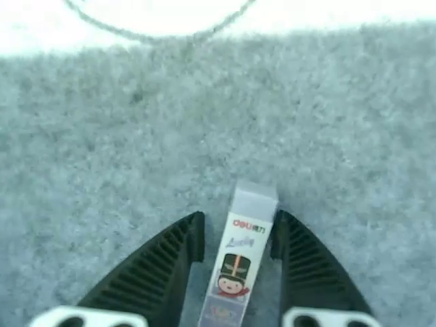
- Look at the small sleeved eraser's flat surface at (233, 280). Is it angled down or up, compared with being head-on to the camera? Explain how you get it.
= Normal (right, down, forward): [-0.10, 0.21, -0.97]
Result: Down
